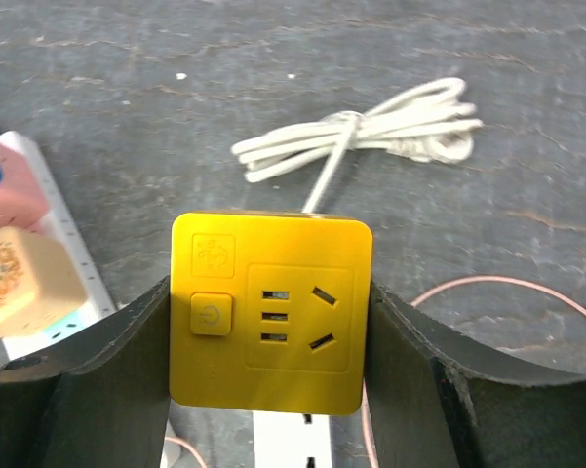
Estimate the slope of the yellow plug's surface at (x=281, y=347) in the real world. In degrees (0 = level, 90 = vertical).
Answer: 17 degrees
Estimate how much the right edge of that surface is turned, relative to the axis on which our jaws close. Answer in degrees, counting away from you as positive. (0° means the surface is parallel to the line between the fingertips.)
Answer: -3
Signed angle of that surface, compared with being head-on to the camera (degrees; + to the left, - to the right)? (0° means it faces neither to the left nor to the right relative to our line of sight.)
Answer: 2
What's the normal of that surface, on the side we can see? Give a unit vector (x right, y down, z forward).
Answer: (0.00, 0.06, -1.00)
